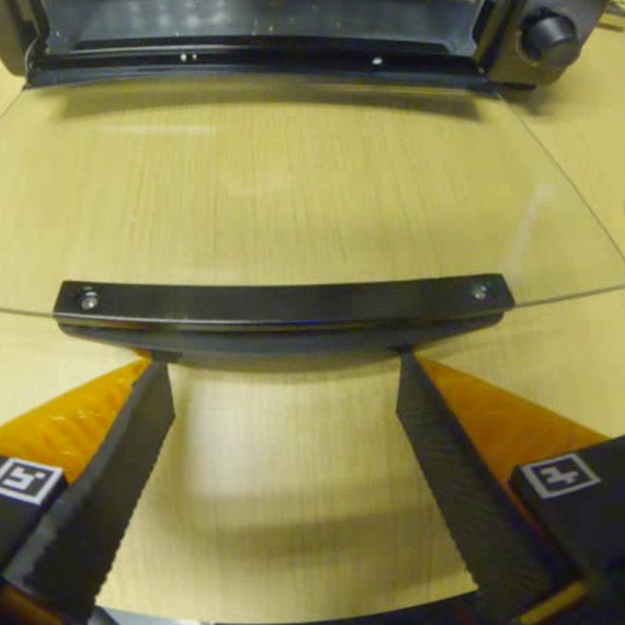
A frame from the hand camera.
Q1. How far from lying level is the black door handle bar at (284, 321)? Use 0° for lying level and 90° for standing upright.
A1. 0°.

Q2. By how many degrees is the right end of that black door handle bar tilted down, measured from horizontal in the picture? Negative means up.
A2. -1

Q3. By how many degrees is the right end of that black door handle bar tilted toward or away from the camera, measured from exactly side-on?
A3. Away by 3°.

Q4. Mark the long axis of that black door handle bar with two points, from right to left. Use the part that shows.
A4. (515, 305) and (53, 315)

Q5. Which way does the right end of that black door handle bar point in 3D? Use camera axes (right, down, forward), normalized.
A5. x=0.99, y=-0.03, z=0.10

